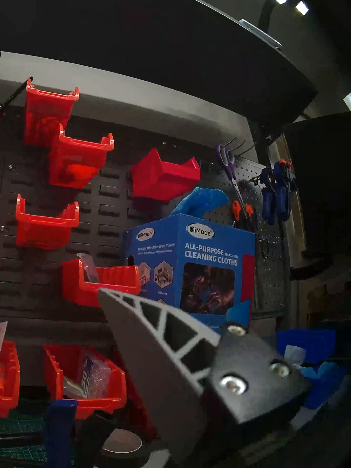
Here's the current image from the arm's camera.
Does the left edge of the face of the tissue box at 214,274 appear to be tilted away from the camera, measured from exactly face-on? nope
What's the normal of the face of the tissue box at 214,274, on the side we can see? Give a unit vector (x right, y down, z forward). [0.64, -0.13, -0.76]
